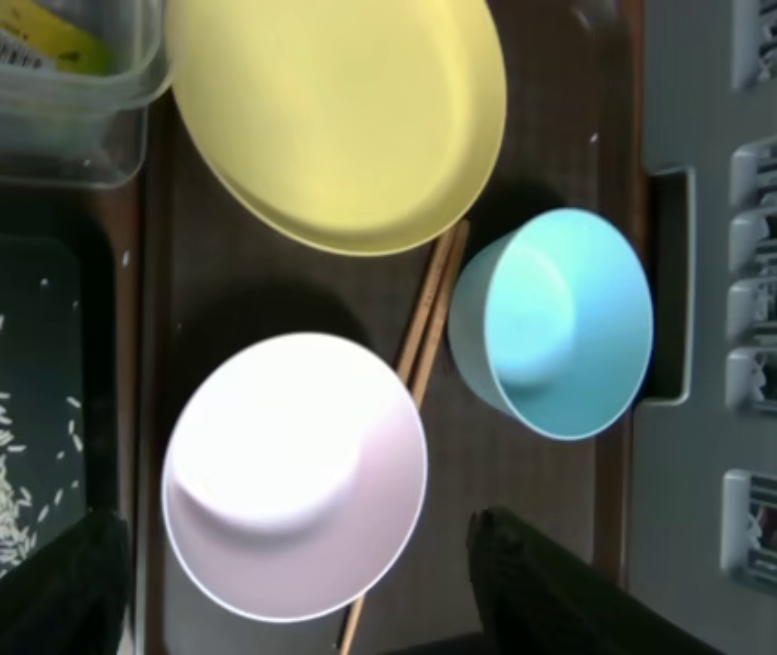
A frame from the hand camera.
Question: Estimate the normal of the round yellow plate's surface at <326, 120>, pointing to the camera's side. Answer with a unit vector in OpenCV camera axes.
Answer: [0.52, 0.00, -0.85]

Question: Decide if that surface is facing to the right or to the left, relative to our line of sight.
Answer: Right.

